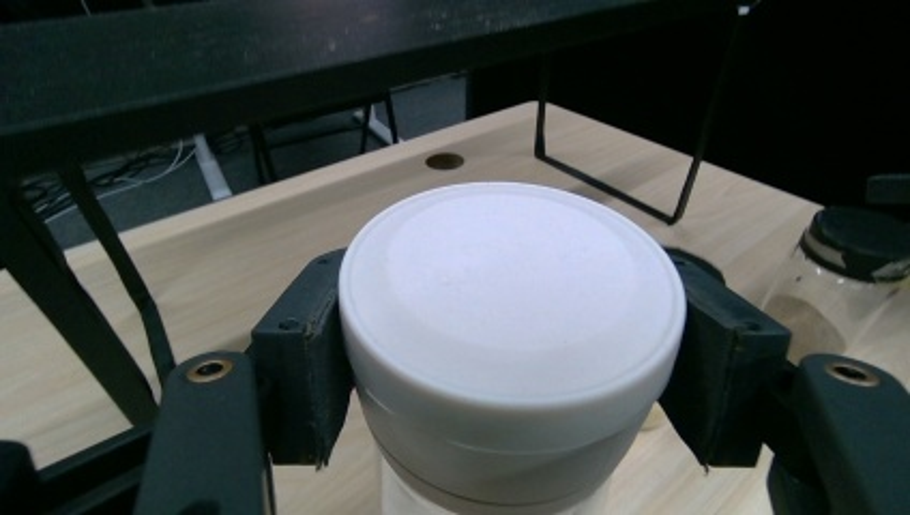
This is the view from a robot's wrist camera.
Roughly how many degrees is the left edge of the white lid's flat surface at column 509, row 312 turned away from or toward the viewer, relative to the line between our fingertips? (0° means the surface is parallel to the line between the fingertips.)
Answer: 0°.
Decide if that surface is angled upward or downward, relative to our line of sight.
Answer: Up.
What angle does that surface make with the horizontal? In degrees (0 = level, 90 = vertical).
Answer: 3°.
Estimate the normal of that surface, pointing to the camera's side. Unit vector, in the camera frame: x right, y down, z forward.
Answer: [0.01, -0.76, -0.65]
